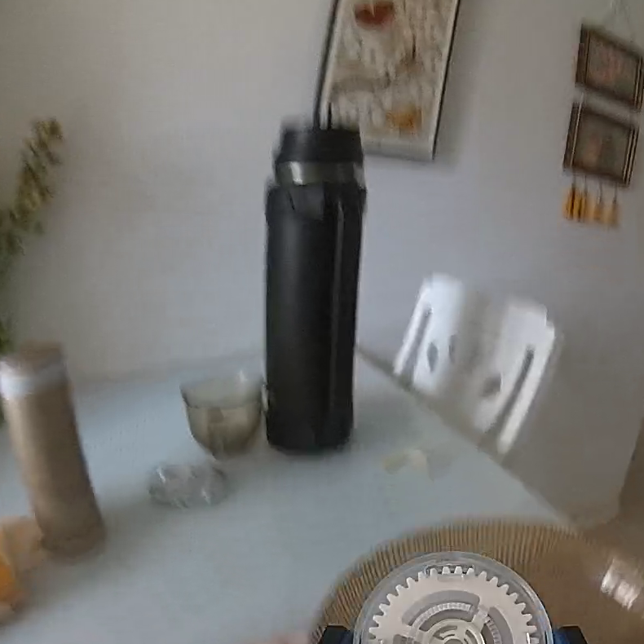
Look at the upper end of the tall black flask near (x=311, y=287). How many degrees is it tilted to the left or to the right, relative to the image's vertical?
0 degrees

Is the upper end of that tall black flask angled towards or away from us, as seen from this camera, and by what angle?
towards by 8 degrees

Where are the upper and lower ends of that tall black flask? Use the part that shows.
(x=318, y=123) and (x=316, y=454)

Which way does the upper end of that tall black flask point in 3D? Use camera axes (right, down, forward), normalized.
x=-0.02, y=-0.98, z=-0.19

